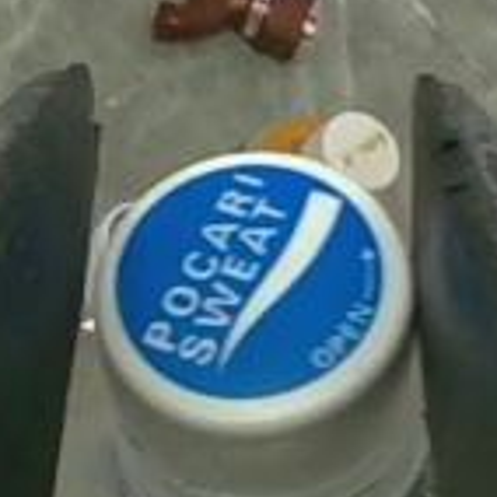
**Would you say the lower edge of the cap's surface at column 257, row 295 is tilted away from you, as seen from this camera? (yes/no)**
no

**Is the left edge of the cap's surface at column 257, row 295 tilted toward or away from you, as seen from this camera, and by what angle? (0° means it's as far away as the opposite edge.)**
away from me by 8 deg

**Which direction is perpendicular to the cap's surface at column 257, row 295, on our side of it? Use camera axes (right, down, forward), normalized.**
x=-0.13, y=-0.45, z=-0.88

